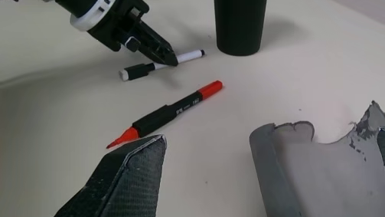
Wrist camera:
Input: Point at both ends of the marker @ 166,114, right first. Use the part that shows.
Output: 221,83 and 107,147
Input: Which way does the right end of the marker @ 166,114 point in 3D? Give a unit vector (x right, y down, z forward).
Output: (0.72, -0.42, 0.56)
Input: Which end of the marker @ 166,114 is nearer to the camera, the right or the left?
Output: Left.
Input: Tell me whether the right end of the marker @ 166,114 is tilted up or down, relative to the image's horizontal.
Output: Up.
